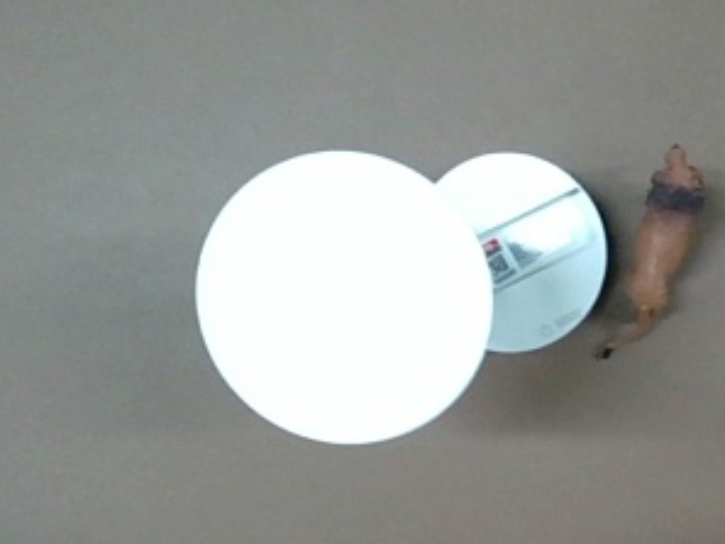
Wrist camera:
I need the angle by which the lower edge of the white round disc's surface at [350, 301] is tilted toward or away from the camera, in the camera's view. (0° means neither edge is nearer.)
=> 1 degree toward.
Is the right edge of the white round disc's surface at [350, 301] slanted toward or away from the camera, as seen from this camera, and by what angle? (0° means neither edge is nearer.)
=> 10 degrees toward.
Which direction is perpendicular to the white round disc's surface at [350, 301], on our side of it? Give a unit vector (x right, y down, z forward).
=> x=-0.16, y=-0.04, z=-0.99
